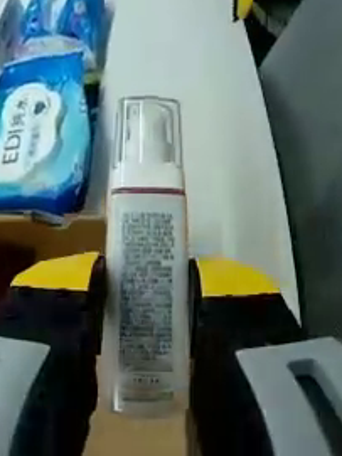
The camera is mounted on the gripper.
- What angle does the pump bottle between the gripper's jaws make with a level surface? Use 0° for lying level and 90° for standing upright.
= 3°
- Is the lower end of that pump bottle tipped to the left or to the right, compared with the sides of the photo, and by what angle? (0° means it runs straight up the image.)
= 0°
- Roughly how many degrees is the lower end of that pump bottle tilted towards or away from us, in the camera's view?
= towards by 11°
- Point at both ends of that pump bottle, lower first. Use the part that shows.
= 147,416 and 146,96
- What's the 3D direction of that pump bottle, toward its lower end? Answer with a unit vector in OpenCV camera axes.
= [0.03, 0.97, -0.24]
